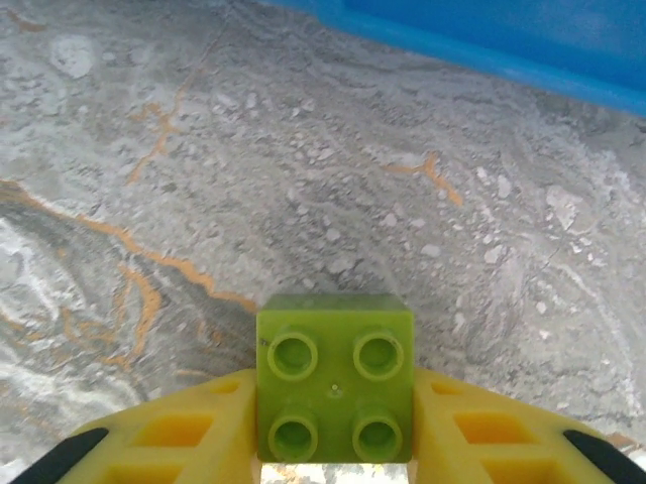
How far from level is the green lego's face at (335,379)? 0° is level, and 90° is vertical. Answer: 3°
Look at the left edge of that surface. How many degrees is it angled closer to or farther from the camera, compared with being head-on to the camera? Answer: farther by 2°
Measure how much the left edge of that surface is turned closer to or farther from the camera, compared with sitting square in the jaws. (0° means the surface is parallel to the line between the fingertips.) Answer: farther by 2°
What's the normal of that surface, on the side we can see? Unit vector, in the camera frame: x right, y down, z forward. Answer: (-0.06, 0.05, -1.00)
